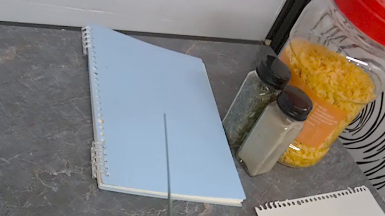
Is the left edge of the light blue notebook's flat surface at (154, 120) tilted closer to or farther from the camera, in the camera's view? Closer
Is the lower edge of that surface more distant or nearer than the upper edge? Nearer
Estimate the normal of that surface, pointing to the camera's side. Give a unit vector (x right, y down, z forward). x=0.41, y=-0.73, z=-0.55
